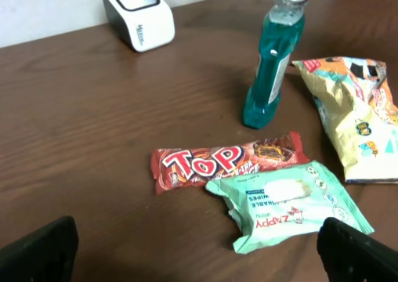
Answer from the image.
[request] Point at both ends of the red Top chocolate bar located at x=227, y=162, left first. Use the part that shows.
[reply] x=152, y=175 and x=306, y=147
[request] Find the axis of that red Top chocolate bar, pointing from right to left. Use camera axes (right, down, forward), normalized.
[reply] [-0.97, 0.16, -0.17]
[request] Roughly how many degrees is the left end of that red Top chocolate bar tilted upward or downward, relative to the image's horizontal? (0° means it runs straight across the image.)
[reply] 10 degrees downward
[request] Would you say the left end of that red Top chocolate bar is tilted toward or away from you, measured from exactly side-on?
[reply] Toward me
